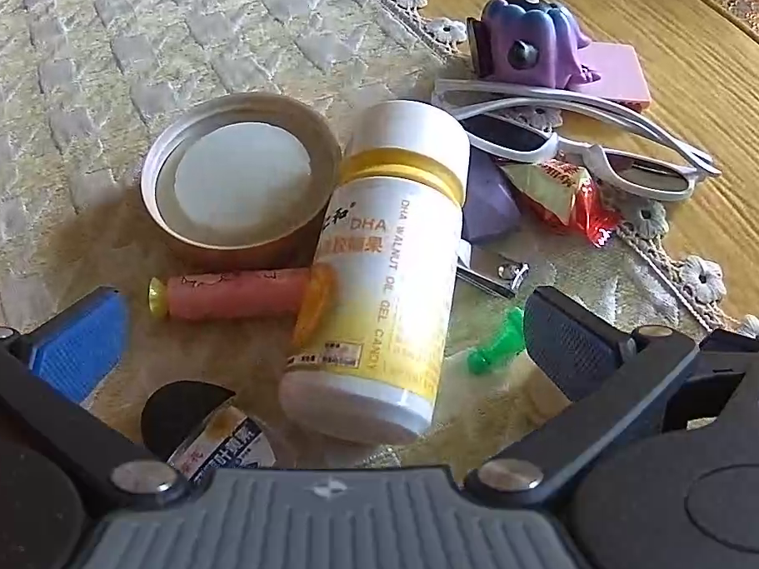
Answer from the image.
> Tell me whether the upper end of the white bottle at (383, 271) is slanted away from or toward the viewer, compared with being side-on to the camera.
Away.
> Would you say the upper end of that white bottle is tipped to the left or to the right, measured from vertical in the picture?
Right.
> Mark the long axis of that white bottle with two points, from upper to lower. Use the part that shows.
(407, 100) and (354, 441)
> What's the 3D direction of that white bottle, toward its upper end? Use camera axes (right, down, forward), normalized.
x=0.14, y=-0.90, z=0.41
